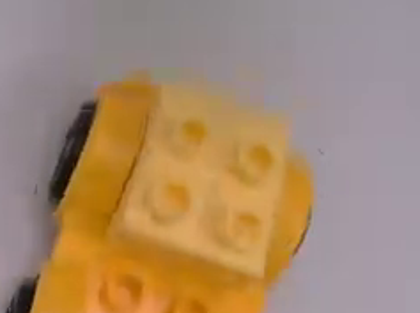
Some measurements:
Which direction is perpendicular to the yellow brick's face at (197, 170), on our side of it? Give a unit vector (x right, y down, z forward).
(0.39, -0.38, -0.84)

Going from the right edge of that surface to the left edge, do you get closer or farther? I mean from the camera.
Closer.

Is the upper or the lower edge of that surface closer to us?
The lower edge.

